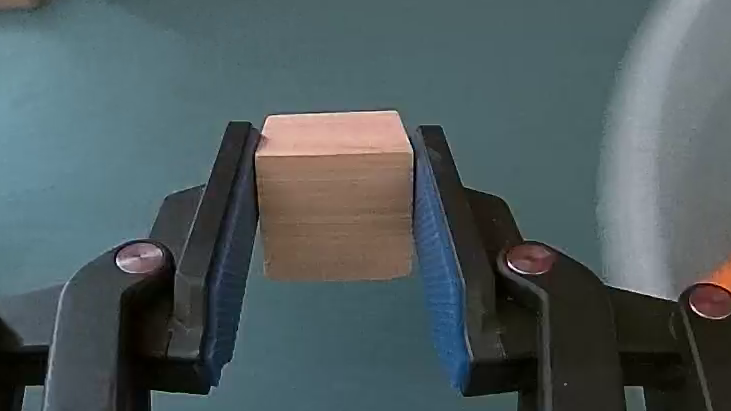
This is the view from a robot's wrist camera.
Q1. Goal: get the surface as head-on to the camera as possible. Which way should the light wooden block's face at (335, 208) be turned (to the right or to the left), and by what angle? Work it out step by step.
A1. Normal (right, down, forward): [0.05, 0.52, -0.85]
Result: 0°.

